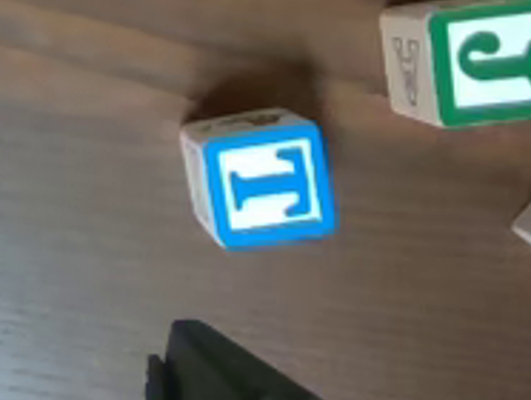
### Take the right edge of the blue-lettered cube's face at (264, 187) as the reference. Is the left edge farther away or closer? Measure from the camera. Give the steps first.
Normal (right, down, forward): (0.25, 0.21, -0.95)
Result: Closer.

